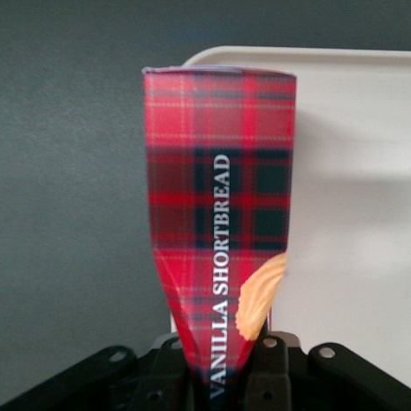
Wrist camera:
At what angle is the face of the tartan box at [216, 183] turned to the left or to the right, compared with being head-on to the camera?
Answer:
To the left by 5 degrees
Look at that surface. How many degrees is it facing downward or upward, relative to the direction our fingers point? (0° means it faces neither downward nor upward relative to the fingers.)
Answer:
0 degrees
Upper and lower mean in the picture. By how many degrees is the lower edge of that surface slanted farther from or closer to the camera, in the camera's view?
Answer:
Farther from the camera by 6 degrees
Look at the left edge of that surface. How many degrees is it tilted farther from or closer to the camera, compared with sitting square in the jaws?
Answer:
Closer to the camera by 1 degree
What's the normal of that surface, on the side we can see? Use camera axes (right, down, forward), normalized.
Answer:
[-0.12, 0.16, -0.98]
